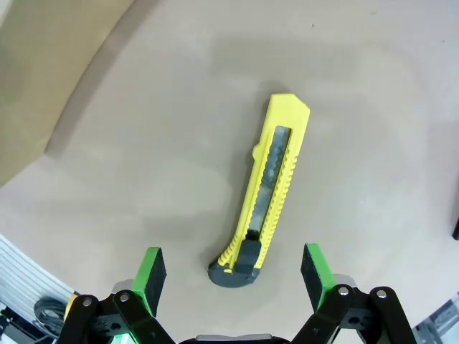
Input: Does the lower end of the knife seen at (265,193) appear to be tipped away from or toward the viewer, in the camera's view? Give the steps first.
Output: Ends: lower (234,291); upper (293,94)
Axis, upper to lower (right, down, forward): [-0.20, 0.89, 0.41]
Result: away
